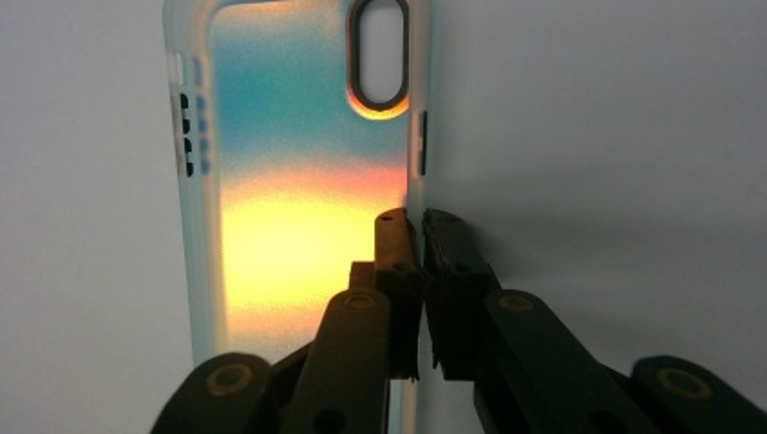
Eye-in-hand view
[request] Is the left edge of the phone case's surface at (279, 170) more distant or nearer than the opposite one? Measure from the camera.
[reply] More distant.
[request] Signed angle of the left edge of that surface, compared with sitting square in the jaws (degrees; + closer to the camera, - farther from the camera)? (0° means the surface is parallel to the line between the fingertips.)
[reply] -16
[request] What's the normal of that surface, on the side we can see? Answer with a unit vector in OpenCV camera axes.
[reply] [-0.27, 0.21, -0.94]
